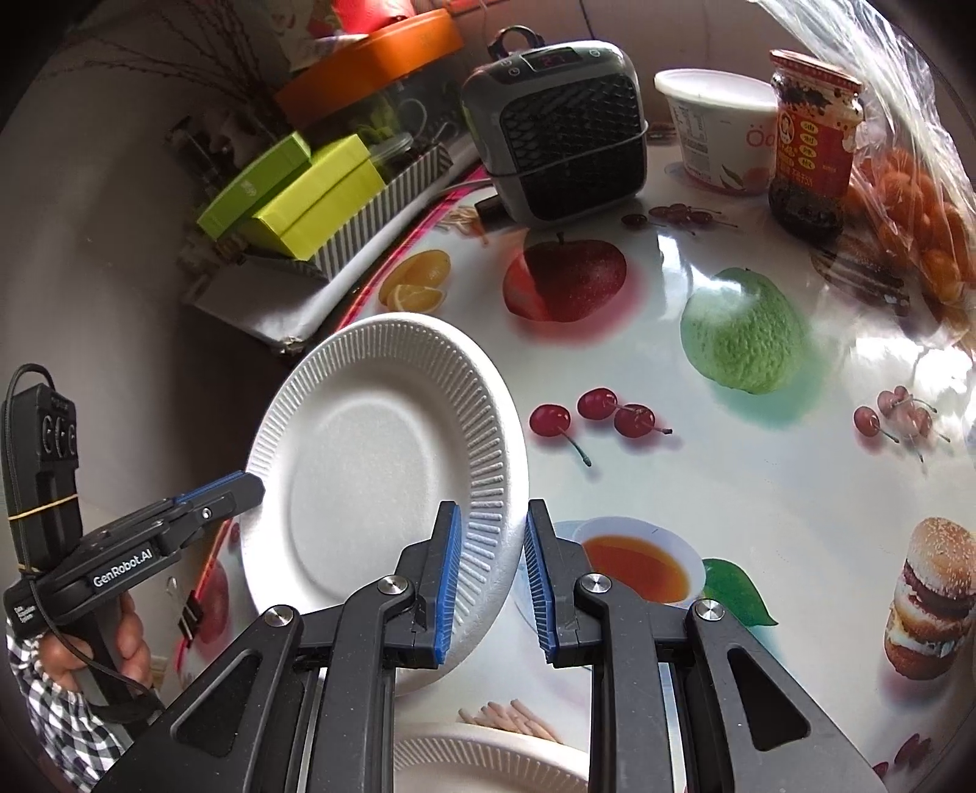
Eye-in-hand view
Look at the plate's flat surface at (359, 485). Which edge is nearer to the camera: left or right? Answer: The right edge.
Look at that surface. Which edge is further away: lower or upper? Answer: The upper edge.
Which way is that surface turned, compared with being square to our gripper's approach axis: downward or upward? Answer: Up.
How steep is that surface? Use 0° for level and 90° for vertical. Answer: 8°.
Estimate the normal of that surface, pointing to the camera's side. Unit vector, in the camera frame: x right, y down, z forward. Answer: (-0.44, -0.38, -0.81)
